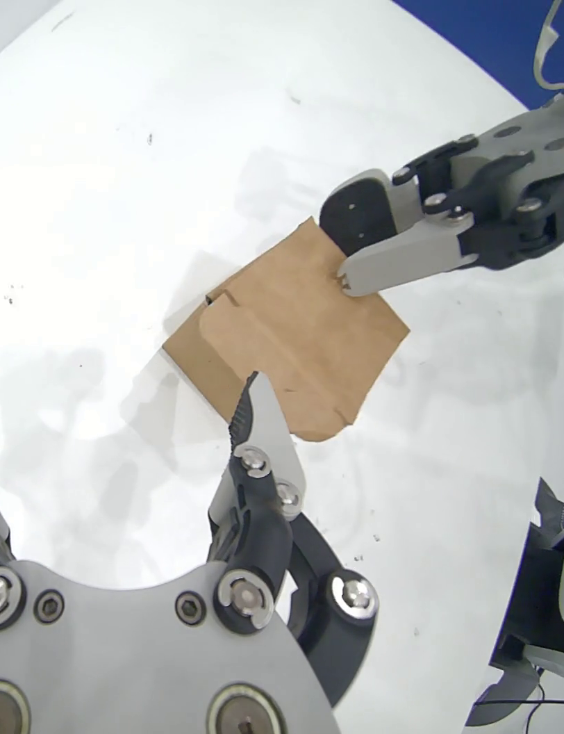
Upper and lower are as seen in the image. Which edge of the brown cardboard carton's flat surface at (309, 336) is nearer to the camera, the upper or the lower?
lower
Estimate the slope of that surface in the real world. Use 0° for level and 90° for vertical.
2 degrees
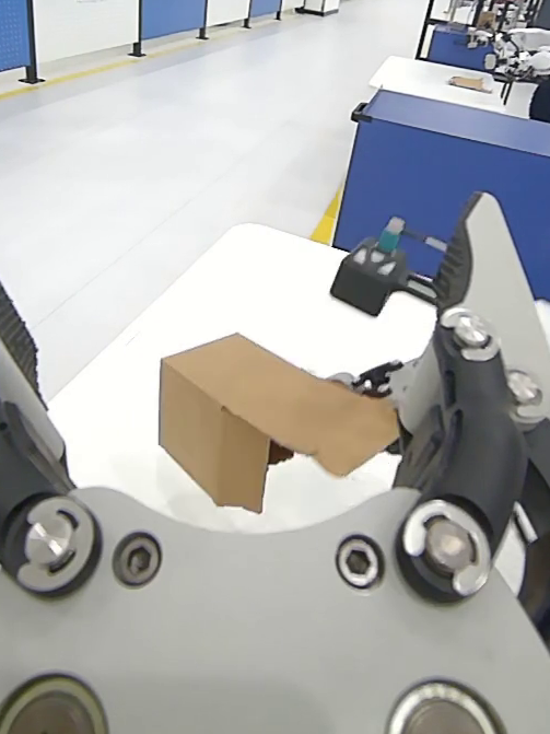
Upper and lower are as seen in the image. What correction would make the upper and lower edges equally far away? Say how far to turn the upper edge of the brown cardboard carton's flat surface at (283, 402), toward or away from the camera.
turn it toward the camera by 56 degrees
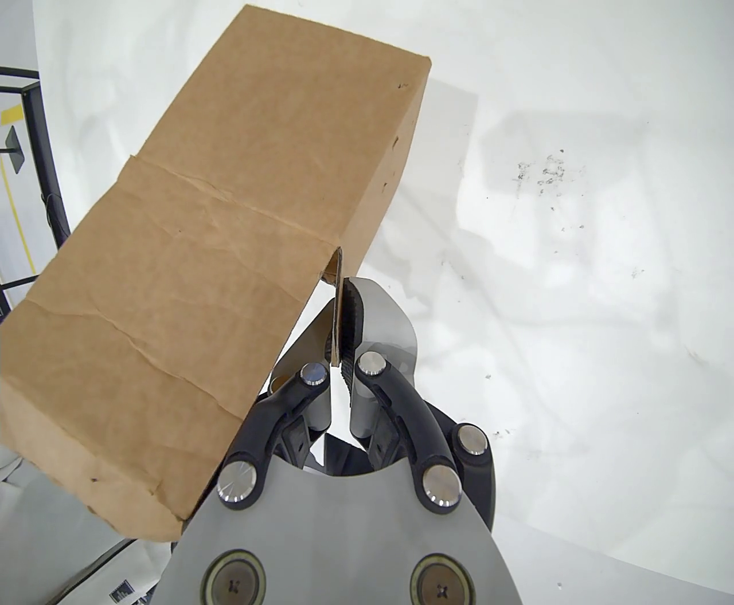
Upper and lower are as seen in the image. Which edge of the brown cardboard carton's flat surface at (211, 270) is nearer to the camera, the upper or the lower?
lower
